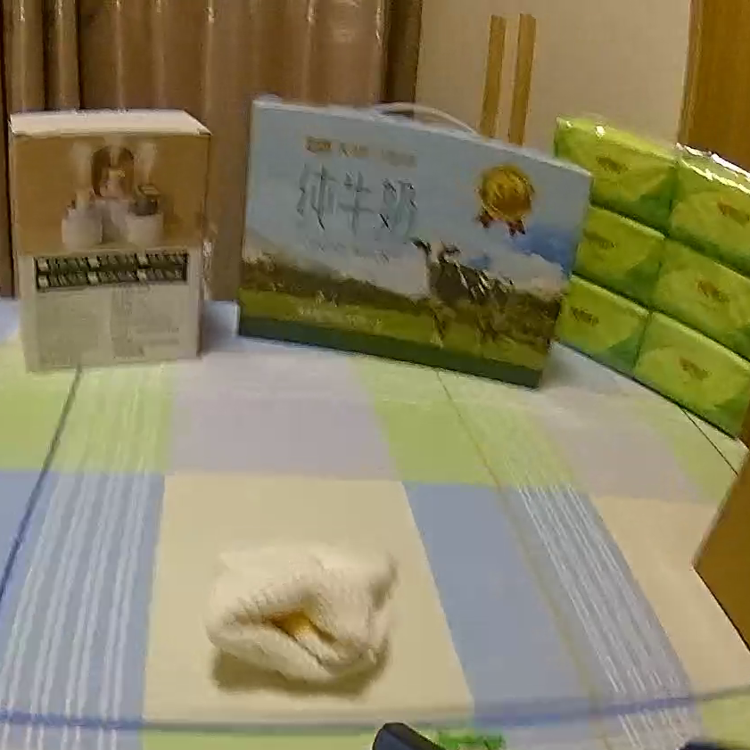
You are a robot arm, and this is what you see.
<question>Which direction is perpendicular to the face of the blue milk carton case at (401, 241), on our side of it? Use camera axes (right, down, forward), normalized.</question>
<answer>[0.07, 0.41, -0.91]</answer>
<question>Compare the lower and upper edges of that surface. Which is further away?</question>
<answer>Lower.</answer>
